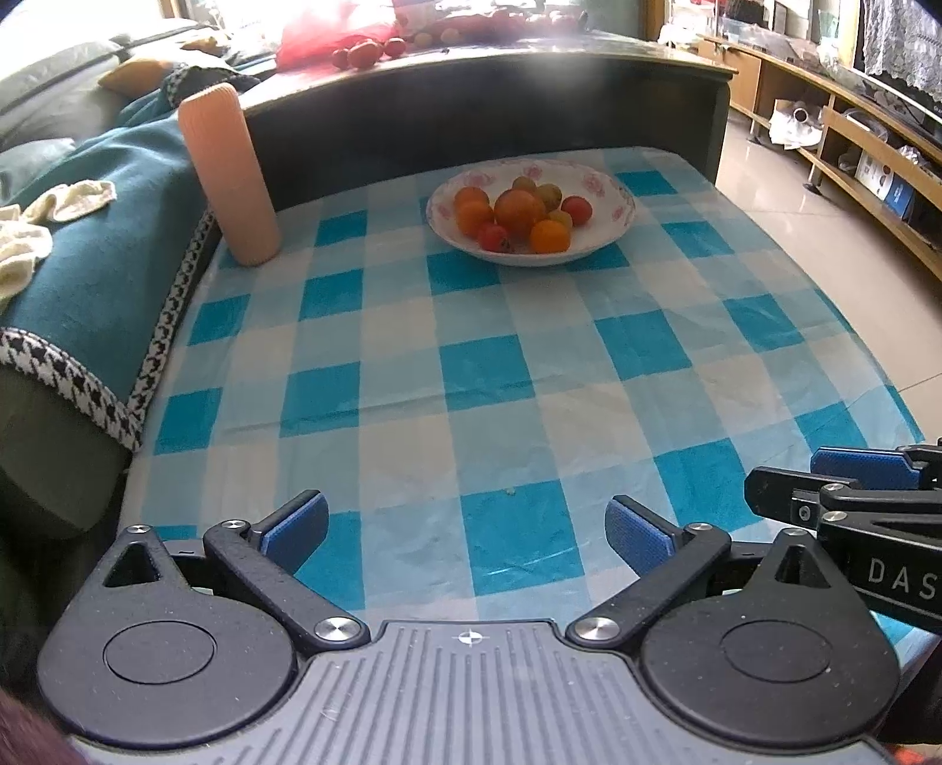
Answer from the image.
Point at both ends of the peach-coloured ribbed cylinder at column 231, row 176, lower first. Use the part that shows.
column 264, row 261 and column 202, row 91
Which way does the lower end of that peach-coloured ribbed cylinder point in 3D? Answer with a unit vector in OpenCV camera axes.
x=0.06, y=0.63, z=0.78
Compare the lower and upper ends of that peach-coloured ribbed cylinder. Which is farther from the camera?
Lower
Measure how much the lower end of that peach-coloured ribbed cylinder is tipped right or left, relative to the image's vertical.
Right by 20°
